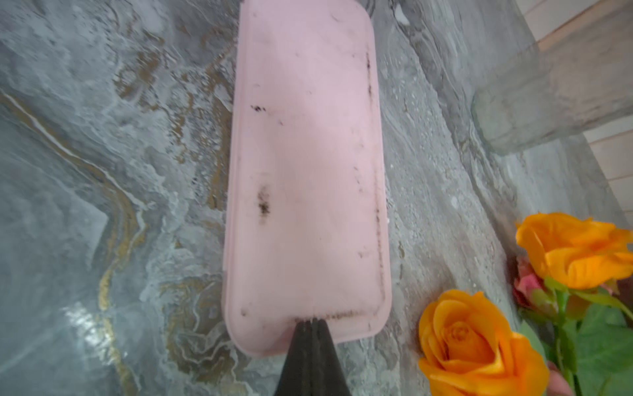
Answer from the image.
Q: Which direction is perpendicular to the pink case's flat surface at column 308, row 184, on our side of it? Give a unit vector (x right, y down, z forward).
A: x=0.43, y=-0.20, z=-0.88
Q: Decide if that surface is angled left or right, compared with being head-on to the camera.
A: right
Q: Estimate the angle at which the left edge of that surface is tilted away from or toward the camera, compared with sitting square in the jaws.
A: 24° toward
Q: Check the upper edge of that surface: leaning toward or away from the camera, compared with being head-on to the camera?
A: away
